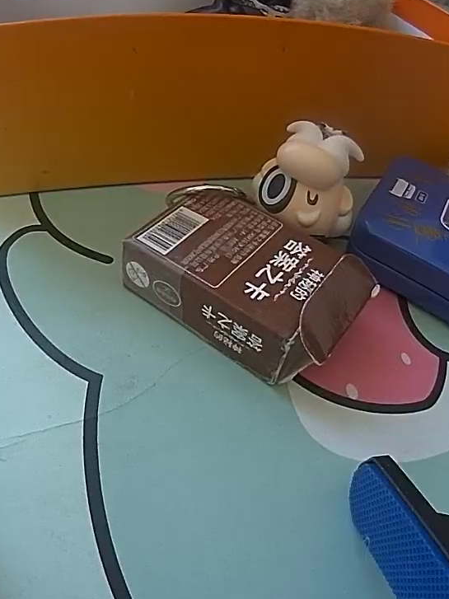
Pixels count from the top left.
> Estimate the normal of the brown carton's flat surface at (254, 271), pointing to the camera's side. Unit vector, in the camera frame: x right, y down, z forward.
[0.14, -0.67, -0.73]
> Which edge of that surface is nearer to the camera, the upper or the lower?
the lower edge
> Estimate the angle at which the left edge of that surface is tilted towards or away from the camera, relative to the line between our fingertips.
0°
